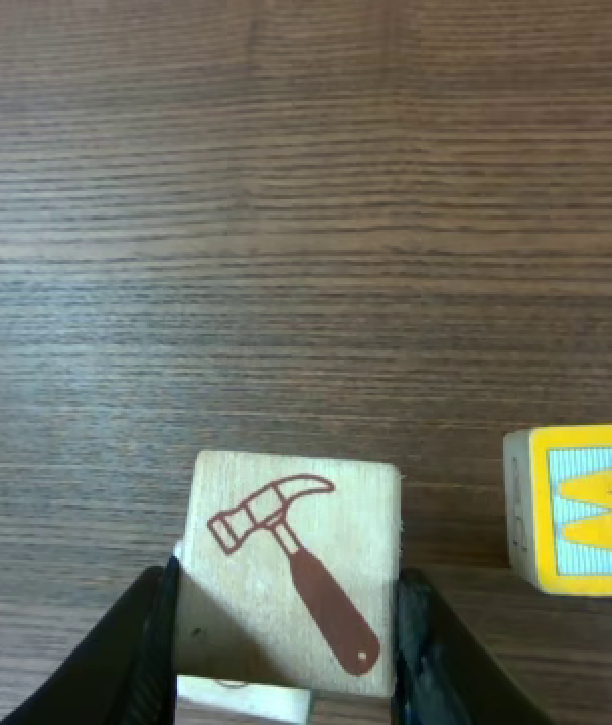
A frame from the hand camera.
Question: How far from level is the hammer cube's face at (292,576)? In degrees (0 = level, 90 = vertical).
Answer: 15°

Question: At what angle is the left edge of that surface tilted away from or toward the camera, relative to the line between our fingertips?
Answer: Away by 2°

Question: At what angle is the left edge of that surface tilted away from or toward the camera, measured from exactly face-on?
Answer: Away by 2°

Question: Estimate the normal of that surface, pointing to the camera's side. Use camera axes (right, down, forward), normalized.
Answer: [-0.01, -0.38, -0.92]

